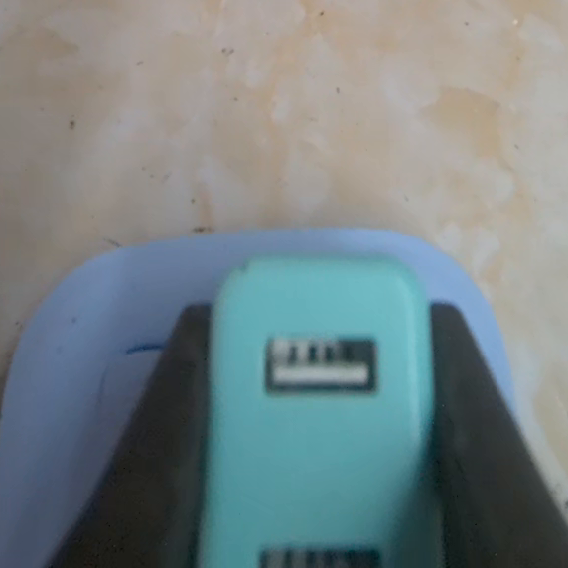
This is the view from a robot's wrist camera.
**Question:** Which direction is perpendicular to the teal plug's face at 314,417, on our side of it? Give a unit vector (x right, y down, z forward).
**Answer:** x=-0.09, y=0.01, z=-1.00

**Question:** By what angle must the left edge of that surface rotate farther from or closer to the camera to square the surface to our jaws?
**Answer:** turn it closer to the camera by 2 deg

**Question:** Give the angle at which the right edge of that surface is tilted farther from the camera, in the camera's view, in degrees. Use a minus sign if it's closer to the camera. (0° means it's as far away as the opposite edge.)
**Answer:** -3

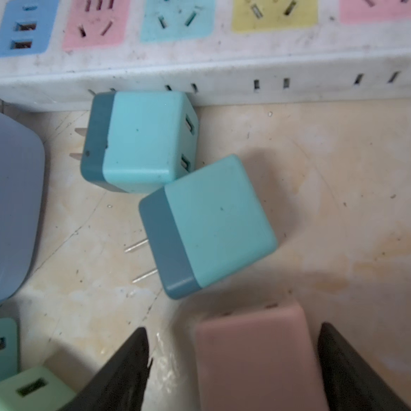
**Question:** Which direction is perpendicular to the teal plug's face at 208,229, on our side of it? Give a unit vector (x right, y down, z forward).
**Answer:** x=-0.26, y=-0.21, z=-0.94

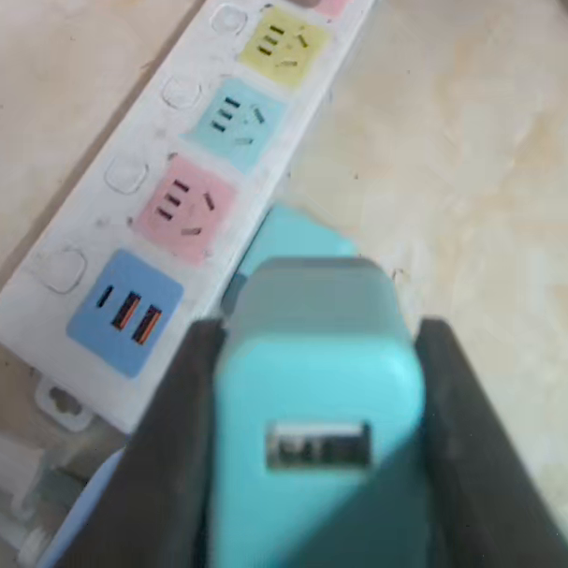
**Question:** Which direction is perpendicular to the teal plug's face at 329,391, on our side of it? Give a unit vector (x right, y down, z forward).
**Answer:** x=-0.03, y=0.28, z=-0.96

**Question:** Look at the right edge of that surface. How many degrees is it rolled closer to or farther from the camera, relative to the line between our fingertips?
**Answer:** farther by 1 deg

